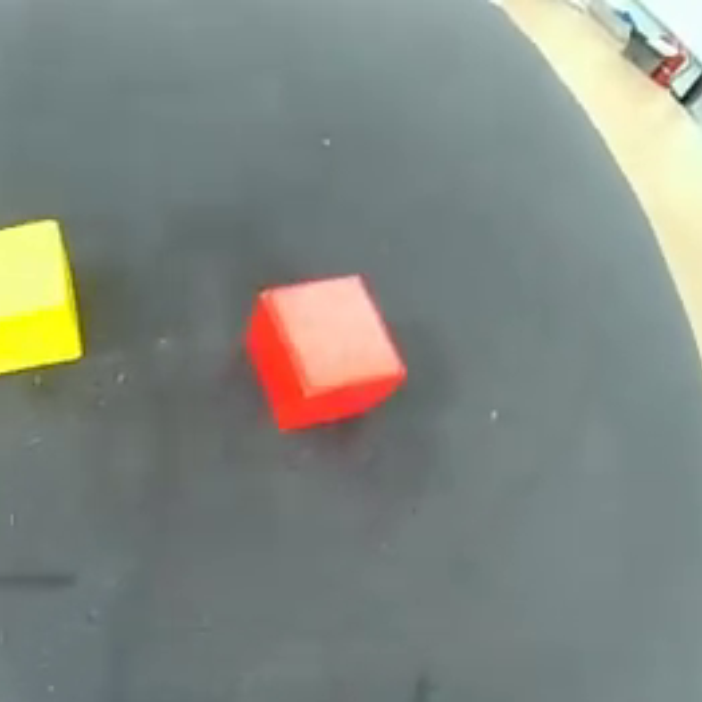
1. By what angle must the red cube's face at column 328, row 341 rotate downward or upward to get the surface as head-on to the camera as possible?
Turn it 28 degrees down.
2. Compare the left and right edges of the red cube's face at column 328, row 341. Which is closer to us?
Left.
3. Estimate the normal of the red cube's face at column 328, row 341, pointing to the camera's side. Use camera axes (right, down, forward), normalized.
x=0.32, y=-0.43, z=-0.84
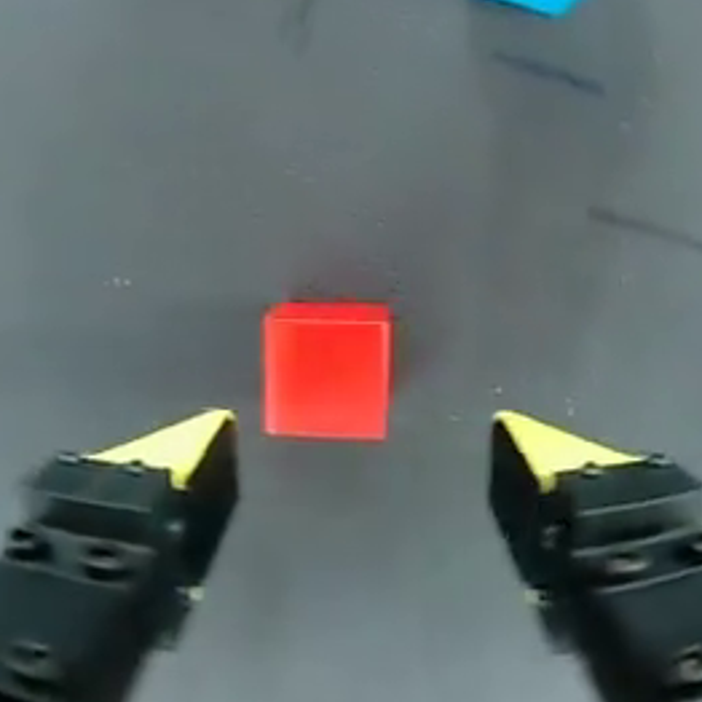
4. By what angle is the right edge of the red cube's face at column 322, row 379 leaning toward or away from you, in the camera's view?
3 degrees toward.
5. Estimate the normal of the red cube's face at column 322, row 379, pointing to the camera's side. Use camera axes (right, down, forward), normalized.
x=0.00, y=0.22, z=-0.98
